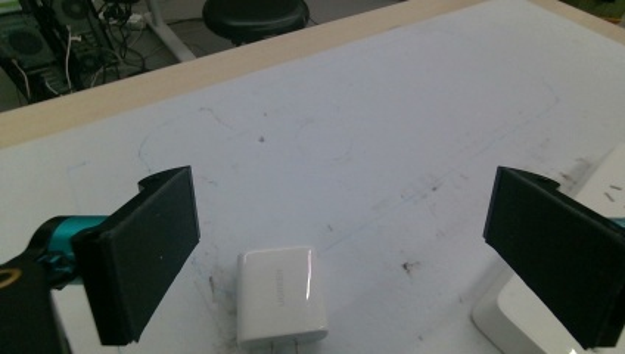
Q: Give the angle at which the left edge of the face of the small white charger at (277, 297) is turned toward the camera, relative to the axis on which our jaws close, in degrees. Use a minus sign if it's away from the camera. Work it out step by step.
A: Normal (right, down, forward): (0.04, -0.63, -0.77)
Line between the fingertips: (1.00, 0.00, 0.00)
Result: 3
